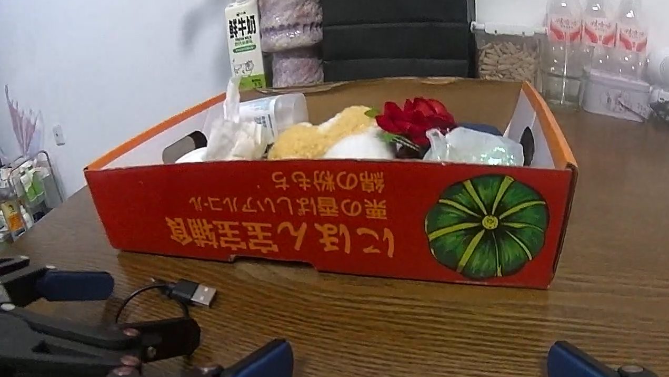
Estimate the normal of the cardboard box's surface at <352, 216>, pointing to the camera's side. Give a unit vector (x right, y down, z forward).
x=-0.32, y=0.47, z=-0.82
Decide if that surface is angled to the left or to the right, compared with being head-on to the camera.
left
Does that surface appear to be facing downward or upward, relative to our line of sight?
down
